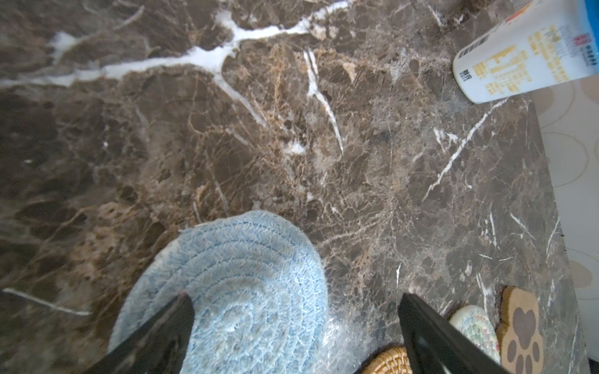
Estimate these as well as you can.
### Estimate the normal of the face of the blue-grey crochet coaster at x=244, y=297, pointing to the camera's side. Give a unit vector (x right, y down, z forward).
x=0.47, y=-0.05, z=-0.88

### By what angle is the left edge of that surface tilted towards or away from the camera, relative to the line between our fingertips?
28 degrees towards

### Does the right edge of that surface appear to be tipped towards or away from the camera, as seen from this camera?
away

